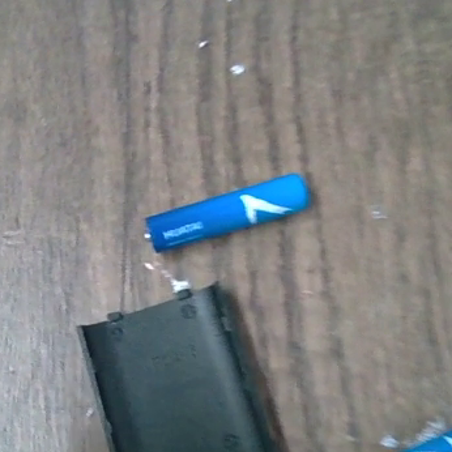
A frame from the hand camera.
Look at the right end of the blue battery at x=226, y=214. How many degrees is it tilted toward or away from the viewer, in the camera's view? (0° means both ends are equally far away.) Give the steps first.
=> Ends: right x=308, y=189; left x=148, y=237
Axis, left to right (right, down, forward): (0.95, -0.27, 0.13)
Result: 8 deg away from the viewer
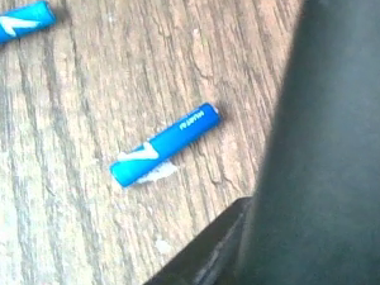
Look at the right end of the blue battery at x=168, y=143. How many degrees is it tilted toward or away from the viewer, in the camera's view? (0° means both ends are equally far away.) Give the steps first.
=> Ends: right x=216, y=111; left x=114, y=177
Axis, left to right (right, down, forward): (0.83, -0.56, -0.03)
Result: 4 deg toward the viewer
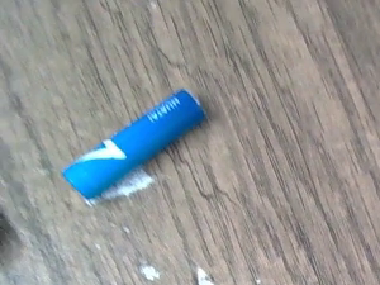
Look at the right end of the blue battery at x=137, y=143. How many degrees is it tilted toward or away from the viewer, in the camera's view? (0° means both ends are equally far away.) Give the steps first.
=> Ends: right x=197, y=101; left x=74, y=187
Axis, left to right (right, down, forward): (0.78, -0.61, 0.14)
Result: 4 deg away from the viewer
